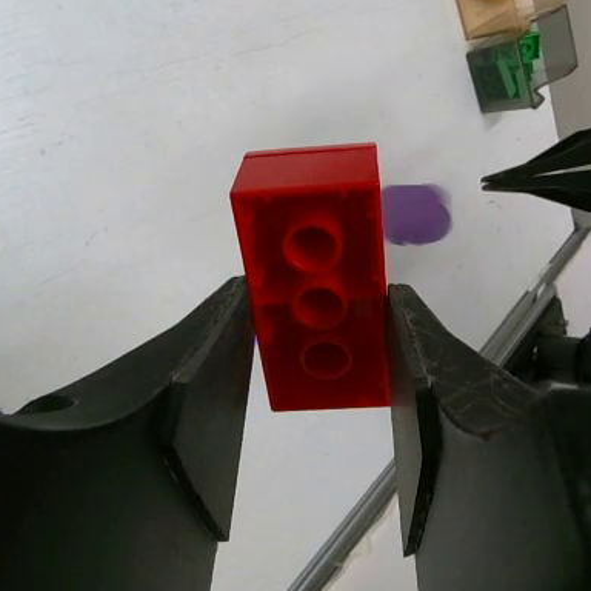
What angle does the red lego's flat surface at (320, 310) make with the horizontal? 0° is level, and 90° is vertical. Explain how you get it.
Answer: Normal (right, down, forward): [-0.05, 0.54, -0.84]
Up: [0.70, 0.07, -0.71]
Result: 54 degrees
